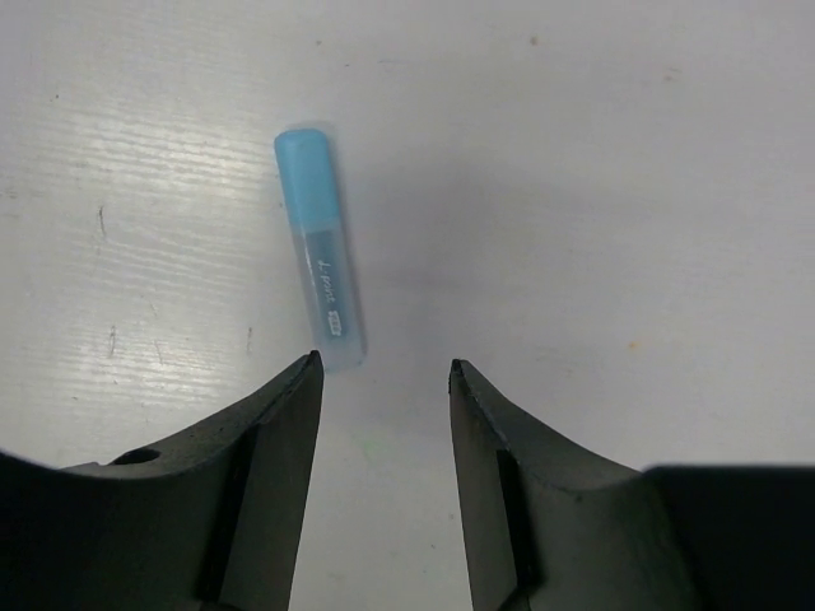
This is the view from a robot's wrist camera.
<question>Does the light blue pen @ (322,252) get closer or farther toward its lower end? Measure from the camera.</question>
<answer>Farther</answer>
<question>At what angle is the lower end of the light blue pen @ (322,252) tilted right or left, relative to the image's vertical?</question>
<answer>Right by 11°</answer>
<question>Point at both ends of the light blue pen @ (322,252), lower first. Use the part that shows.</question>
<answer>(344,368) and (299,129)</answer>
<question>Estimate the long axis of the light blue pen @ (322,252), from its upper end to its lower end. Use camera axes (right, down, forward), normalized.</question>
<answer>x=0.13, y=0.94, z=0.31</answer>
